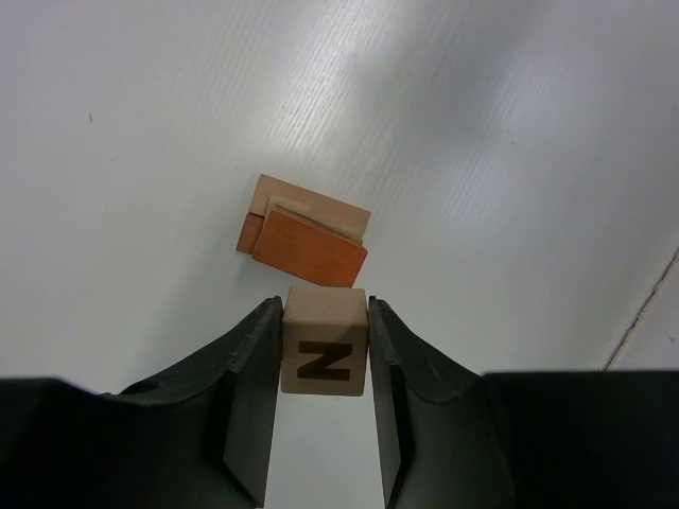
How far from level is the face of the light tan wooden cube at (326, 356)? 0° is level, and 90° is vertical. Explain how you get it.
Normal (right, down, forward): [-0.03, 0.35, -0.93]
Up: [0.13, 0.20, -0.97]
Result: 13 deg

